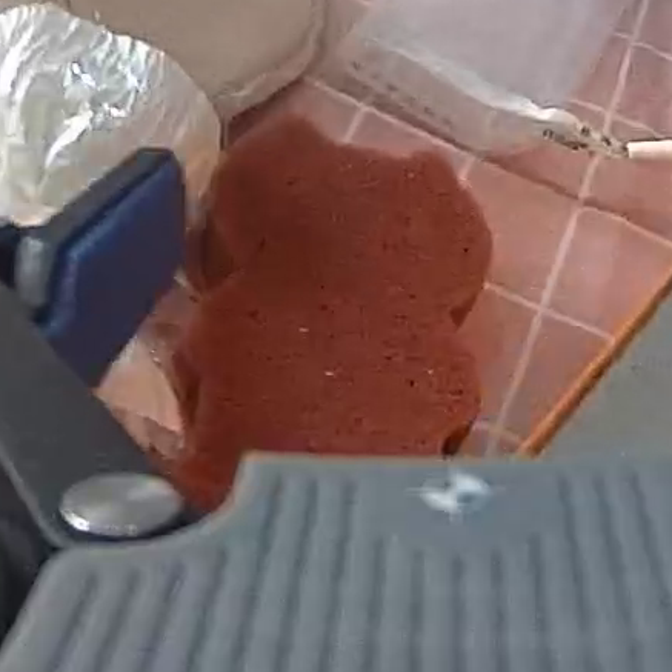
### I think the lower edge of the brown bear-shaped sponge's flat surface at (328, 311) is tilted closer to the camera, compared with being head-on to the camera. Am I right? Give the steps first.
Normal (right, down, forward): [0.21, -0.51, -0.84]
Result: yep

